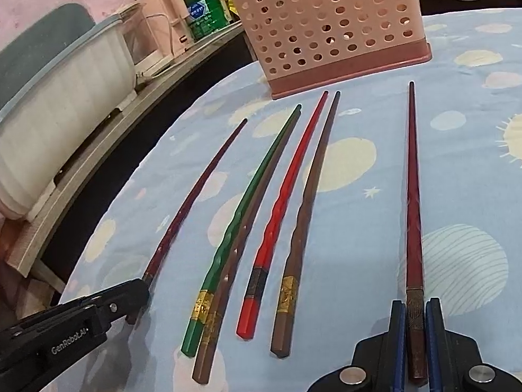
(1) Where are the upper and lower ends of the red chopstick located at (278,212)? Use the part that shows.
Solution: (326,91) and (243,339)
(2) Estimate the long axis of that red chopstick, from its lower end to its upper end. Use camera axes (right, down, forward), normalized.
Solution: x=0.29, y=-0.70, z=0.66
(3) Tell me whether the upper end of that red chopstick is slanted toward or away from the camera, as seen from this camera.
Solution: Away.
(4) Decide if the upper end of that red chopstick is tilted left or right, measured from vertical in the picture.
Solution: Right.
